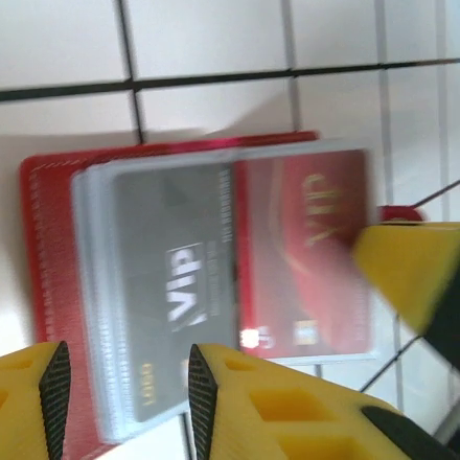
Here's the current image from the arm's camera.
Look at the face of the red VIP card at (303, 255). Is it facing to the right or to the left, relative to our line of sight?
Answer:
Right.
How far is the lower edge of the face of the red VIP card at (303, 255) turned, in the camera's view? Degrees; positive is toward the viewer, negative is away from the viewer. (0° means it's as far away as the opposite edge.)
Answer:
-13
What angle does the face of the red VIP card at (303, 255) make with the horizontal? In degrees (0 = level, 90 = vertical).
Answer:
41 degrees.
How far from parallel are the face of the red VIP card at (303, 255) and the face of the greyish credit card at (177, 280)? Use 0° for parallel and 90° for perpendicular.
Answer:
40 degrees.
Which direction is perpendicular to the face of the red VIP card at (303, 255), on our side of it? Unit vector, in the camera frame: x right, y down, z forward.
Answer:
(0.14, 0.16, -0.98)
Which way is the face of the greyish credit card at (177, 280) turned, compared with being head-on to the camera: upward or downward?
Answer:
Down.
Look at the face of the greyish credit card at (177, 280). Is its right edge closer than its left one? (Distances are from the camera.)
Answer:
No.
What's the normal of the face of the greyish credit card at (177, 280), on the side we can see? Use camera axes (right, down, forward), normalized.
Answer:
(0.74, 0.10, -0.66)
